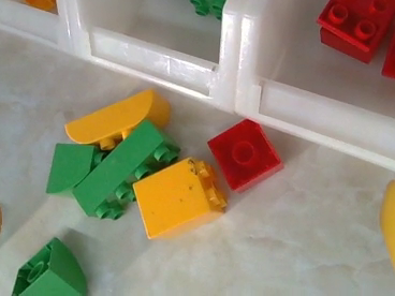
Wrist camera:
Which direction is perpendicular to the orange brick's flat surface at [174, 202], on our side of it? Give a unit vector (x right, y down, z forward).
x=-0.29, y=-0.18, z=-0.94

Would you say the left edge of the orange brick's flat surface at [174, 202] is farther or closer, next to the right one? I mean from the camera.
farther

